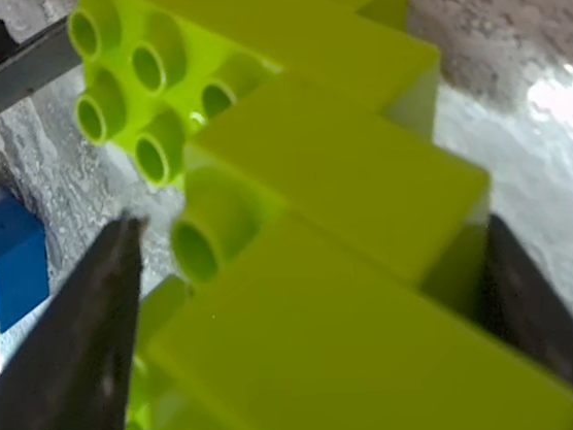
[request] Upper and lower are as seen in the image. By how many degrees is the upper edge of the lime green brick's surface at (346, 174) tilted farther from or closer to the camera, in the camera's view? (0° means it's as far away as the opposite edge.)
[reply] 40° farther
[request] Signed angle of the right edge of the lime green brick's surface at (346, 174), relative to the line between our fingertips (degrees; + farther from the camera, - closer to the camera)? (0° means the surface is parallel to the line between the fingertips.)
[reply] -2
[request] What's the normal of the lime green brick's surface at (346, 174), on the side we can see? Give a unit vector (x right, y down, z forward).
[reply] x=-0.04, y=-0.61, z=-0.79
